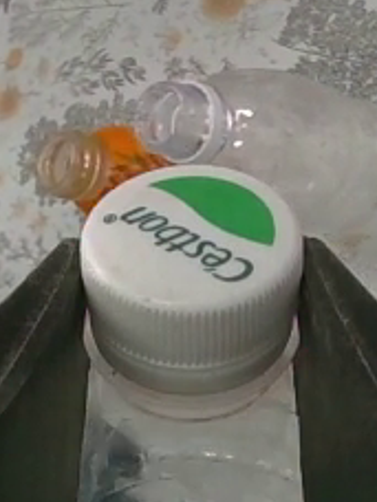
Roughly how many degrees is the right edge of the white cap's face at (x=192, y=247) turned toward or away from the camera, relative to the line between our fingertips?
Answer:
1 deg away from the camera
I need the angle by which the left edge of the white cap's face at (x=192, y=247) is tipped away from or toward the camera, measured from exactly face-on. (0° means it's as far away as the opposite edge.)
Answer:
0 deg
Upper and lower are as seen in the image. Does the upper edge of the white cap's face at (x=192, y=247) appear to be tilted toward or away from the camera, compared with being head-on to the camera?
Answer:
away from the camera
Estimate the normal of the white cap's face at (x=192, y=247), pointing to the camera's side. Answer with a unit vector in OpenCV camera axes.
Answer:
x=0.00, y=-0.72, z=-0.70
